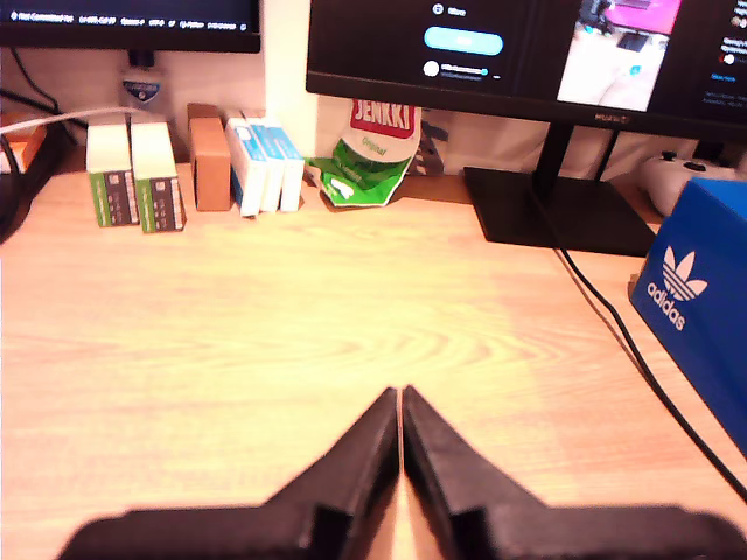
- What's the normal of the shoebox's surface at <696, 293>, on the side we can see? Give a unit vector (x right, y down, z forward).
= x=-0.99, y=-0.09, z=-0.08
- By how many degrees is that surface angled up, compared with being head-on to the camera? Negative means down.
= 9
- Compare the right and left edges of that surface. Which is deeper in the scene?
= the left edge
